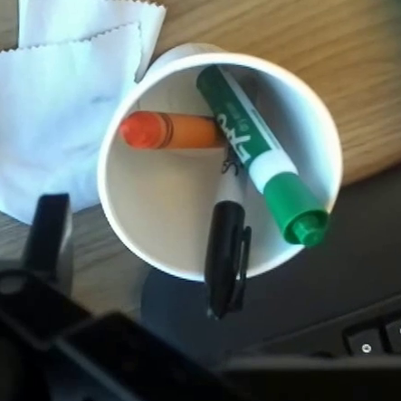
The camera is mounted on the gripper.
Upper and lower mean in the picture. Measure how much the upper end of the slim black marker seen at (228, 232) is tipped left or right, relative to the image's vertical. Right by 3 degrees.
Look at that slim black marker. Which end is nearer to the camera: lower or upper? The lower end.
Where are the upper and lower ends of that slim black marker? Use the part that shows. (232, 148) and (224, 319)
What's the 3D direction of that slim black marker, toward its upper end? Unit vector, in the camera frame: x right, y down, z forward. [0.07, -0.80, 0.60]
